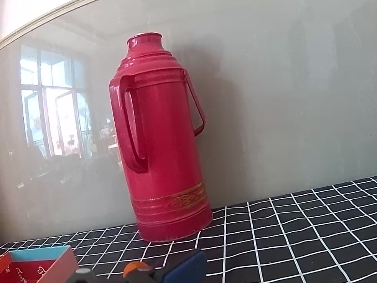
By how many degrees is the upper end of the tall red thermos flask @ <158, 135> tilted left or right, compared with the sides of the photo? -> 9 degrees left
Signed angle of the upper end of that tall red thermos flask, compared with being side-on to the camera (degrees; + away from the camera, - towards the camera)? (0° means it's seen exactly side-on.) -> -3
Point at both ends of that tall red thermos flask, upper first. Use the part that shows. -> <148, 32> and <180, 238>
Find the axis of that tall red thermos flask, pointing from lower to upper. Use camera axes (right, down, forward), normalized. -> x=-0.17, y=-0.98, z=-0.08
